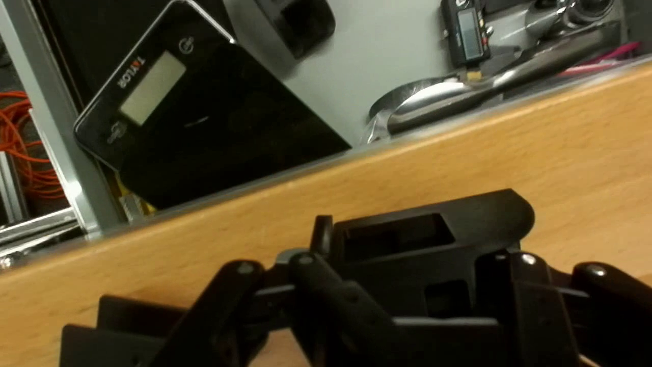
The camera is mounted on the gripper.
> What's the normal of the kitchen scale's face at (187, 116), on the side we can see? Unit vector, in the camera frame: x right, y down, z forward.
(0.09, 0.16, -0.98)
